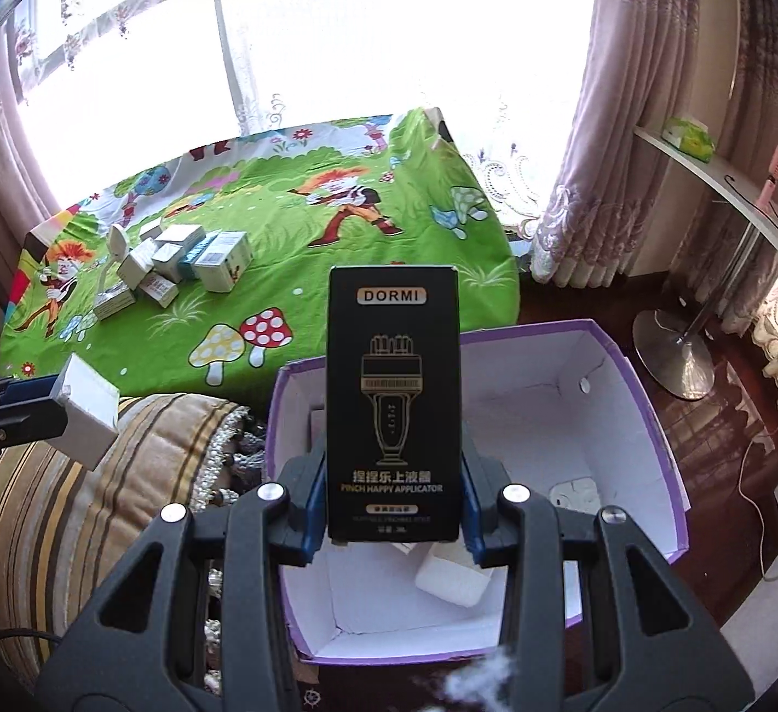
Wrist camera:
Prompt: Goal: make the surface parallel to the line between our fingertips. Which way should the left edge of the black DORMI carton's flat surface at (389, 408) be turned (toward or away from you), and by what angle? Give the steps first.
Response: Normal (right, down, forward): [-0.05, -0.09, -0.99]
Line between the fingertips: [1.00, 0.00, -0.02]
Result: turn it toward me by 2°

